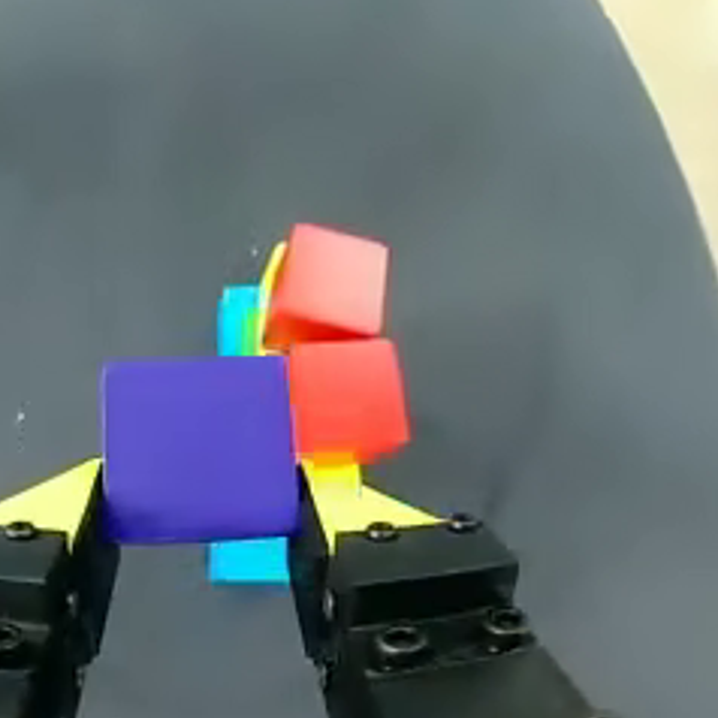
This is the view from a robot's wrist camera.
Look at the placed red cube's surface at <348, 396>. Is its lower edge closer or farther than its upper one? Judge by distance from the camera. closer
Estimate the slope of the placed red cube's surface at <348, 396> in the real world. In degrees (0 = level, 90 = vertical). 1 deg
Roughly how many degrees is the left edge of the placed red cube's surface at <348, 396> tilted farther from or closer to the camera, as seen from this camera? 16 deg closer to the camera
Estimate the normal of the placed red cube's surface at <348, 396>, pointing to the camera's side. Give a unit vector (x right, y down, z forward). (0.27, -0.36, -0.89)
